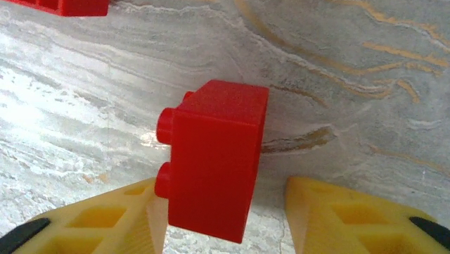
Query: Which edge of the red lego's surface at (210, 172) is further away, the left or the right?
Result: Left
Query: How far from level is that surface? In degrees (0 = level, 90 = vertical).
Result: 4°
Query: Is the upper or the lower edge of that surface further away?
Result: Lower
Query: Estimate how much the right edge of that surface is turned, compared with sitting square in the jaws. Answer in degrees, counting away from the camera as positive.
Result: -9
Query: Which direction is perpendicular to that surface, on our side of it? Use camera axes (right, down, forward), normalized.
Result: [-0.16, 0.37, -0.92]
